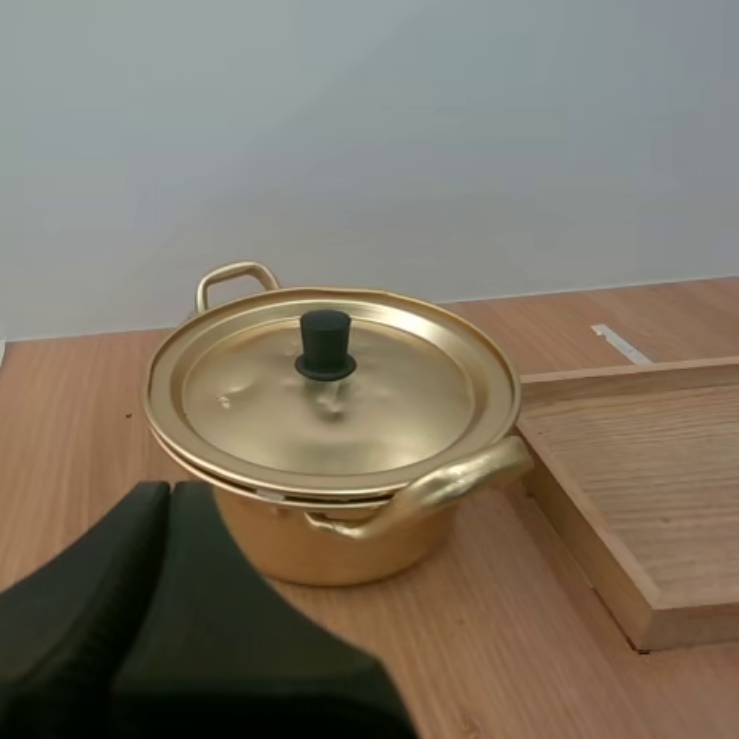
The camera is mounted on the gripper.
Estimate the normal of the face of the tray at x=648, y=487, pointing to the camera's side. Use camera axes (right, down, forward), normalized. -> x=0.04, y=-0.85, z=-0.53
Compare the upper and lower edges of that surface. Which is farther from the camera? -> The upper edge
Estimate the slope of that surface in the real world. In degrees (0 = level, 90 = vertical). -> 0 degrees
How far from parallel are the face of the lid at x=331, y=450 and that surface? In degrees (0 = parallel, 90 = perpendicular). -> 0 degrees
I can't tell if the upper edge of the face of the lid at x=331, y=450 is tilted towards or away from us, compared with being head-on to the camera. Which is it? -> Away from us
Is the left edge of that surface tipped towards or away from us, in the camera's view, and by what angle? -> 1 degree towards us
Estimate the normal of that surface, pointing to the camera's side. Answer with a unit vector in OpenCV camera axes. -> x=0.03, y=-0.85, z=-0.53
